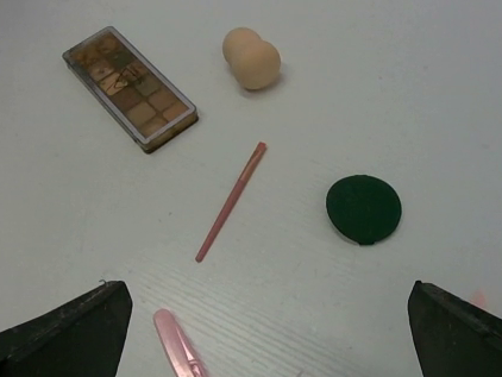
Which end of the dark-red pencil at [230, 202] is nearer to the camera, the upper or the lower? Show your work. Ends: upper [264, 142]; lower [197, 262]
Axis, lower to upper (right, down, forward): (0.44, -0.80, 0.41)
Result: lower
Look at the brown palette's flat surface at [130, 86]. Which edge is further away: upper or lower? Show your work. Normal (right, down, forward): (-0.08, -0.48, -0.87)
Result: upper
